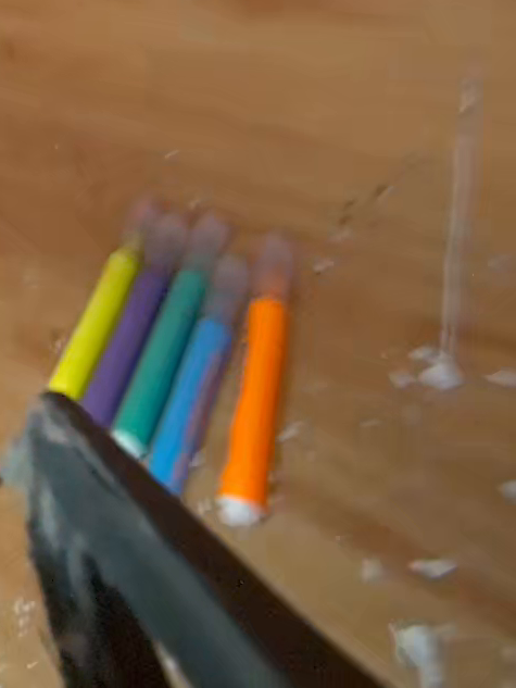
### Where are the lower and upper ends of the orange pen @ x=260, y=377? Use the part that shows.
x=241, y=530 and x=277, y=235

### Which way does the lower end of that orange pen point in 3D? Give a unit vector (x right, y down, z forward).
x=-0.20, y=0.88, z=-0.43

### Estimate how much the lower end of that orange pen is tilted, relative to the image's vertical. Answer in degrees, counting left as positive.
7

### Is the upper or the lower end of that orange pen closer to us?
Lower

